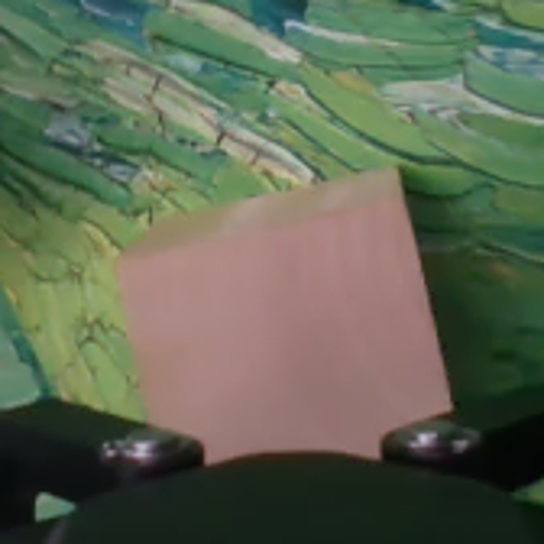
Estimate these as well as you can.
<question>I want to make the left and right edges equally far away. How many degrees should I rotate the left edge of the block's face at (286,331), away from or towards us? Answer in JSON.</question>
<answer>{"turn": "towards", "degrees": 3}</answer>
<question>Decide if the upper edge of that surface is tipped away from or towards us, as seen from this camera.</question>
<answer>towards</answer>
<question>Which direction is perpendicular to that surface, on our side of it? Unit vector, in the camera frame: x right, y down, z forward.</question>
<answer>(-0.07, 0.16, -0.99)</answer>
